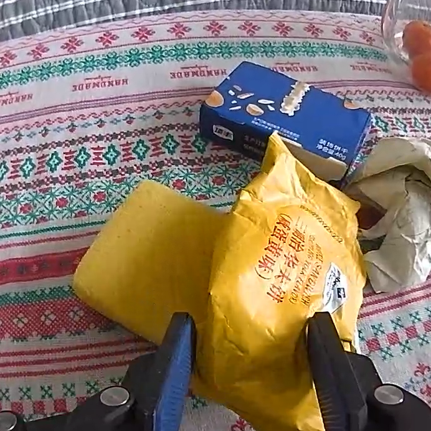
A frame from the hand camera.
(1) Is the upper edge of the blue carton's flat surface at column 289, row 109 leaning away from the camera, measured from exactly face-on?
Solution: Yes.
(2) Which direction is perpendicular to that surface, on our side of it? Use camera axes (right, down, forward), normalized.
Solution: (0.04, -0.56, -0.83)
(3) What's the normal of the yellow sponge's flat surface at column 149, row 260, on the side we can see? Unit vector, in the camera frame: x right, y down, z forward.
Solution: (0.00, -0.52, -0.85)
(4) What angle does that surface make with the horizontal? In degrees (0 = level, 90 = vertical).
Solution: 3 deg.
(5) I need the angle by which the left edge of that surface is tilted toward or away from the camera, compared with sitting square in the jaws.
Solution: Toward the camera by 4 deg.
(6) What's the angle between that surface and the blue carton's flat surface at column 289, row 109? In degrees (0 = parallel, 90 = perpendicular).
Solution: 4 deg.
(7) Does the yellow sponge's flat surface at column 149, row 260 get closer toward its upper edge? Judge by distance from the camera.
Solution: No.
